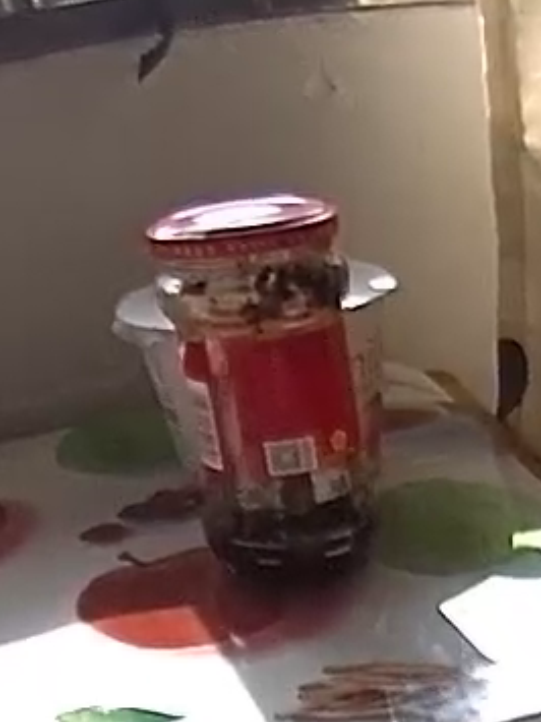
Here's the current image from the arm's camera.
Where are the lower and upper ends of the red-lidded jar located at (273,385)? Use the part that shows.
(291,577) and (249,195)
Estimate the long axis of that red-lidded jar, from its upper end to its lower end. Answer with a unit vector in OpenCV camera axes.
x=0.08, y=0.96, z=0.28
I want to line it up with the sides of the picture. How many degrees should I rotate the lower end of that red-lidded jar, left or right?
Turn it left by 6 degrees.
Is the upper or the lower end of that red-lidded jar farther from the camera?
The lower end.
